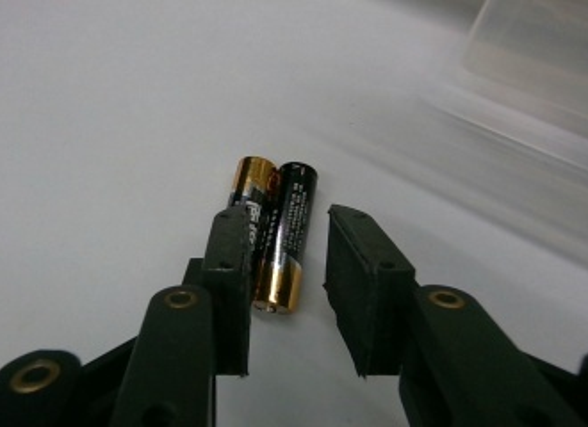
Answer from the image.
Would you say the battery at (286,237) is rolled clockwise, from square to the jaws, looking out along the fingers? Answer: yes
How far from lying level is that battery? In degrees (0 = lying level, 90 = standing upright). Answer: 0 deg
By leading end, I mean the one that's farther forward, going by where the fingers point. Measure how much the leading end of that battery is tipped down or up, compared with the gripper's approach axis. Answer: 49 deg up
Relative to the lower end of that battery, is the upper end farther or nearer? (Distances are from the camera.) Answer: farther
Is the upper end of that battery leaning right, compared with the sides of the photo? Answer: yes
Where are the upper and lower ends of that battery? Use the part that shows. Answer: (303,163) and (268,311)
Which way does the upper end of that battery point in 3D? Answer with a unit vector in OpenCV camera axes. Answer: x=0.20, y=-0.89, z=0.41
